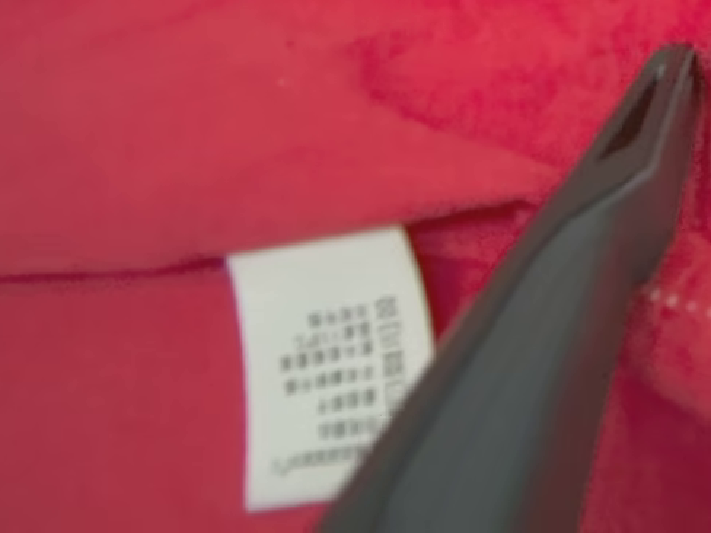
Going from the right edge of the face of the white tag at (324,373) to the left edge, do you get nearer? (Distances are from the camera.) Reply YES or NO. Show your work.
Normal (right, down, forward): x=-0.62, y=0.04, z=-0.79
Result: NO

